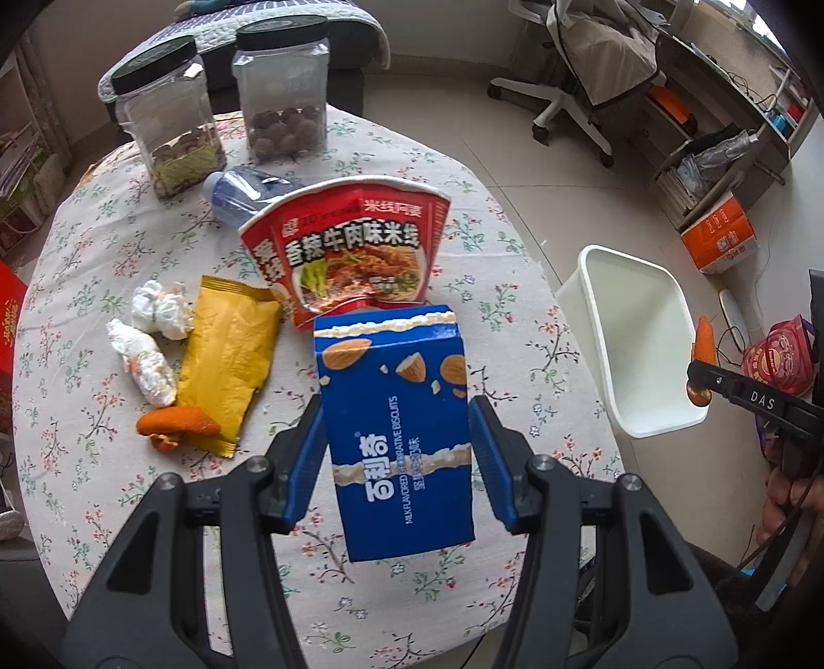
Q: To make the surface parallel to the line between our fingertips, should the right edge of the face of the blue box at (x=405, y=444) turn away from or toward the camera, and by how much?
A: turn it toward the camera by 6°
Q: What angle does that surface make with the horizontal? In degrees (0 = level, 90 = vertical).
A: 19°
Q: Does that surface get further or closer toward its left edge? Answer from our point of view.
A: closer
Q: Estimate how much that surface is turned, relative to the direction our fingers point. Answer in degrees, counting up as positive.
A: 20
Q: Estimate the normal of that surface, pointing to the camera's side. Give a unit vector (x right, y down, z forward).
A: (0.17, -0.05, -0.98)
